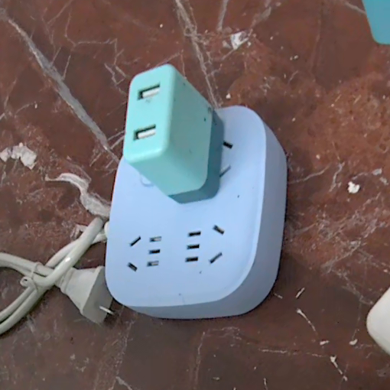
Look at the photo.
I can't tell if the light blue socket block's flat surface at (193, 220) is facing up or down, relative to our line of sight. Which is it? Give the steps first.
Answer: Normal (right, down, forward): [-0.54, -0.40, -0.74]
Result: up
